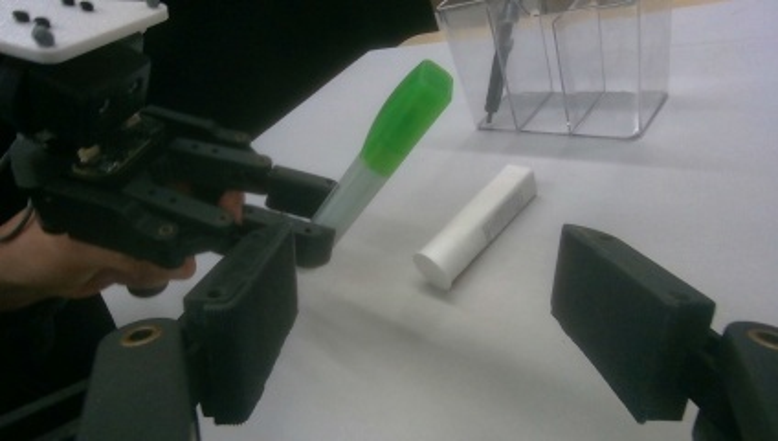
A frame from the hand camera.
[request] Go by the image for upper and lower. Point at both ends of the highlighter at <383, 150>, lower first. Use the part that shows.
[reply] <327, 228> and <443, 68>
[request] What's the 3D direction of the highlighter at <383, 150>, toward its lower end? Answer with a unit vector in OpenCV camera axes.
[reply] x=-0.51, y=0.57, z=0.65
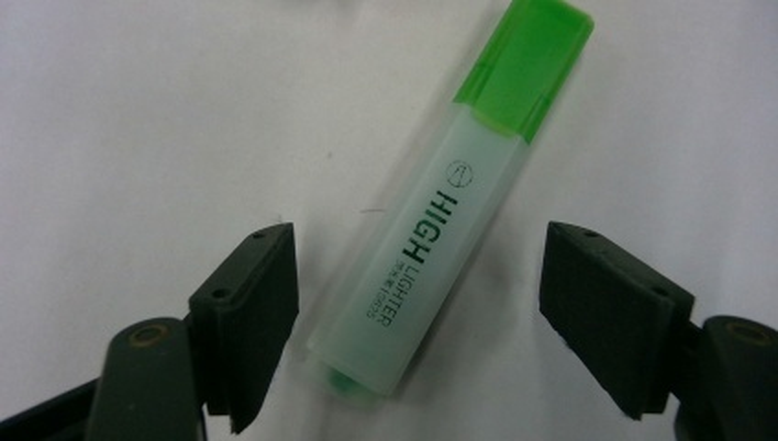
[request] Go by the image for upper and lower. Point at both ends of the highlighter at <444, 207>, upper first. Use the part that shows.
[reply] <566, 3> and <334, 390>
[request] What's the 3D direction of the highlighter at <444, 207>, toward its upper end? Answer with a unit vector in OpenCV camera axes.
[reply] x=0.52, y=-0.85, z=0.07
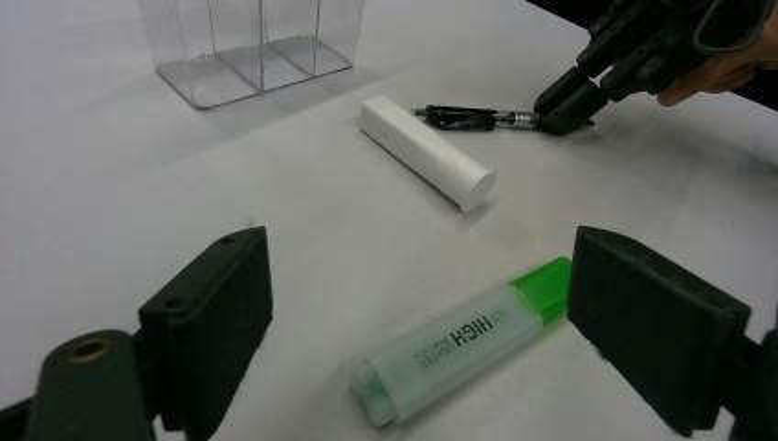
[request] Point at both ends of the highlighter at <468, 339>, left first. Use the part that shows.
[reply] <359, 405> and <578, 272>
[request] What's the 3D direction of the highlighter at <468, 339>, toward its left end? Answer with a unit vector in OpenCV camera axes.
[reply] x=-0.82, y=0.29, z=-0.49
